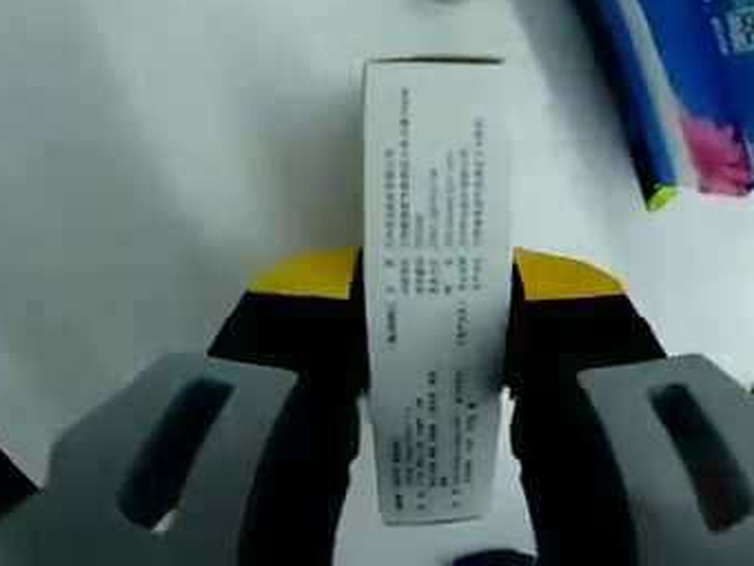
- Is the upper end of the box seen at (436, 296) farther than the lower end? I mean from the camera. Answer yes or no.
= No.
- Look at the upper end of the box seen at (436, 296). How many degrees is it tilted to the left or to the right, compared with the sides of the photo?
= To the right by 2 deg.
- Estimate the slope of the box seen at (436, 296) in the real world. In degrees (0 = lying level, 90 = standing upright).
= 2 deg.
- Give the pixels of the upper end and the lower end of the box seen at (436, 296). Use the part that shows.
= (440, 58) and (427, 524)
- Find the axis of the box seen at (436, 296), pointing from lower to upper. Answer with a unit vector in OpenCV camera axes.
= (0.01, -0.94, -0.35)
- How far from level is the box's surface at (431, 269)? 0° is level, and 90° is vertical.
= 18 deg.
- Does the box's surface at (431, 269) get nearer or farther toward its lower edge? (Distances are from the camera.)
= Farther.
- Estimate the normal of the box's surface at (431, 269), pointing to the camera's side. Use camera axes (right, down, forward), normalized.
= (-0.04, 0.35, -0.94)
